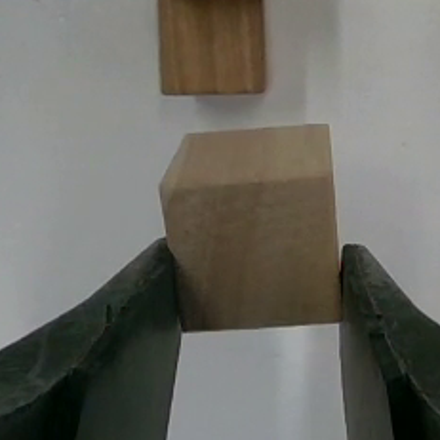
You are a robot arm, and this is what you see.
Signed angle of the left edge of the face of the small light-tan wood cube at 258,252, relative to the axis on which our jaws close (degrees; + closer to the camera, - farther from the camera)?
1

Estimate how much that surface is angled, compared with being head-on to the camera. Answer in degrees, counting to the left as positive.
2

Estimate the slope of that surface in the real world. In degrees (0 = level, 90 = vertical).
11 degrees

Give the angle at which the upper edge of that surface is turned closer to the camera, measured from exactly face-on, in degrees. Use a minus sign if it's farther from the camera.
27

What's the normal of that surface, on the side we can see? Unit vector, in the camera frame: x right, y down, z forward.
x=-0.08, y=0.41, z=-0.91

